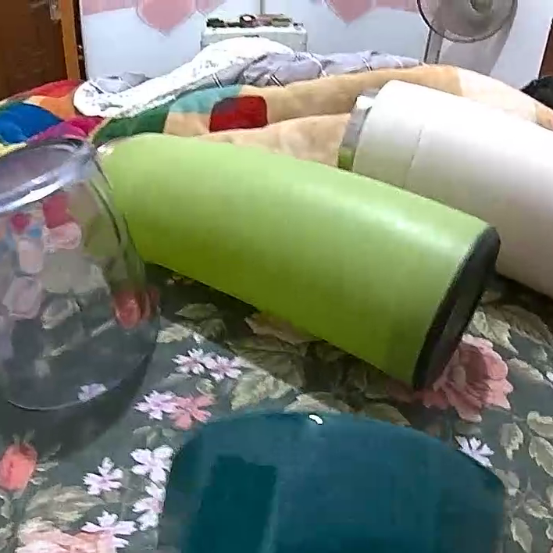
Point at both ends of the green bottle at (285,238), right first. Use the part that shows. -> (467,323) and (95,180)
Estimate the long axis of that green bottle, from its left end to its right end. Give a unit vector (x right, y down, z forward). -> (0.79, 0.37, -0.49)
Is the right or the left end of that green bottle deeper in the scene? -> the left end
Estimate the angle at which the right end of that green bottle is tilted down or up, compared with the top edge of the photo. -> 21° down
